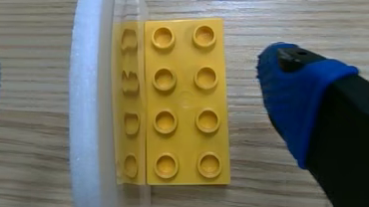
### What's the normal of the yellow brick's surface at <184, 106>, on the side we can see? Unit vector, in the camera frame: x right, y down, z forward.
x=0.01, y=-0.01, z=-1.00

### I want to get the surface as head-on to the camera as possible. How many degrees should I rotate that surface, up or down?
0 degrees

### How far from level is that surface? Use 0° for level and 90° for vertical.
5 degrees

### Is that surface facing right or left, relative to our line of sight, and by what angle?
0 degrees

